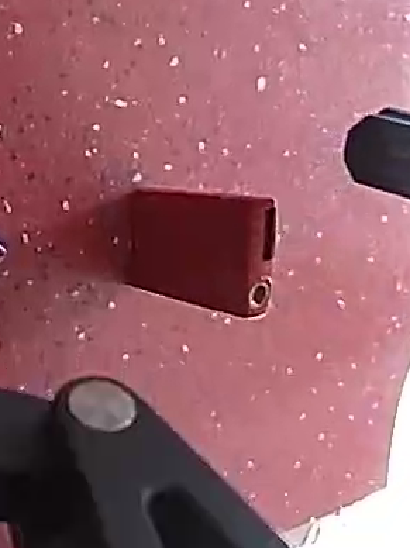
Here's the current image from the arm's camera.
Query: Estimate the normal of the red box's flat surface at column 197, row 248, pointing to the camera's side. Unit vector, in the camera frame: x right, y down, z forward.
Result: (-0.79, 0.10, -0.60)
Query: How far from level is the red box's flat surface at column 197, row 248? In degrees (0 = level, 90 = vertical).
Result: 84 deg.
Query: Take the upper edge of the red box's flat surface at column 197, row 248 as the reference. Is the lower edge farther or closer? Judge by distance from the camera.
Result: Farther.
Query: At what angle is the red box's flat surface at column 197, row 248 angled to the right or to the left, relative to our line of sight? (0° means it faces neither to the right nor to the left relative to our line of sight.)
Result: To the left by 53 deg.
